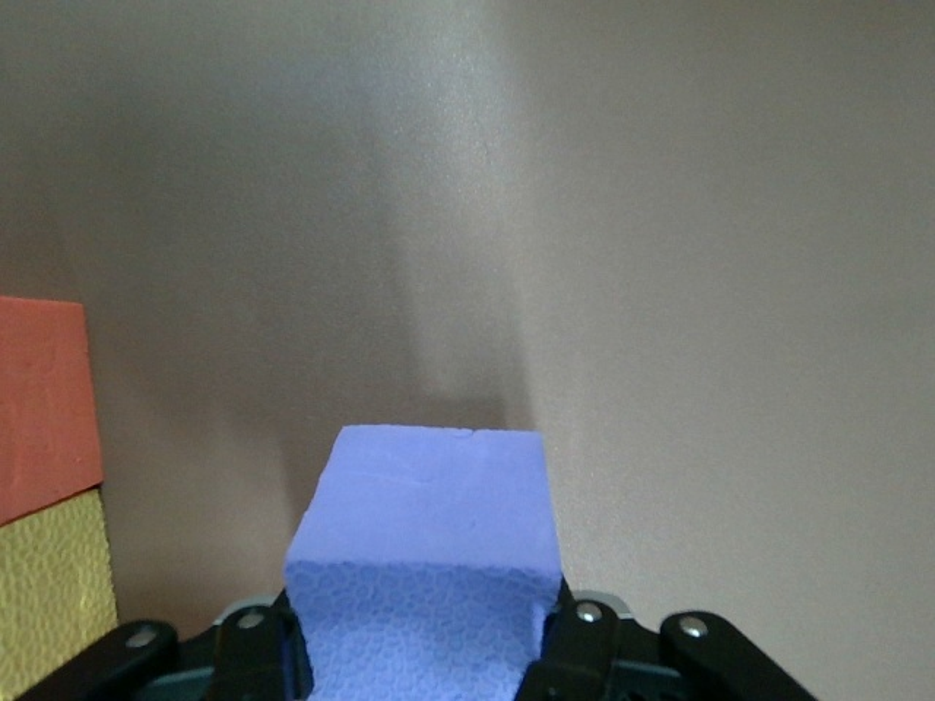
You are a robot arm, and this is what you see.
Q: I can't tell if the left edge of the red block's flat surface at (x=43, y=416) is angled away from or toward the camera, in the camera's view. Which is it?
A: Toward.
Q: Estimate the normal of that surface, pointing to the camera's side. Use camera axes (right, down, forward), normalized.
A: (0.99, -0.11, 0.05)
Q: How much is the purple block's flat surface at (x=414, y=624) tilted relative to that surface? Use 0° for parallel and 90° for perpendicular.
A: 83°.
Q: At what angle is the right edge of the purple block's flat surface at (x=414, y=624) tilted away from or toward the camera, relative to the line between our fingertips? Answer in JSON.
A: {"direction": "toward", "degrees": 3}
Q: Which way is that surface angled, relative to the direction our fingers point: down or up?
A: Down.
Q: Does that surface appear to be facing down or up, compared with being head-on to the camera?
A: Down.
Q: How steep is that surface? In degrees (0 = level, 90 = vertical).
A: 17°.
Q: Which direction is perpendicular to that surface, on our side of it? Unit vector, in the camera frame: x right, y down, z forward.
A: (-0.04, 0.27, -0.96)
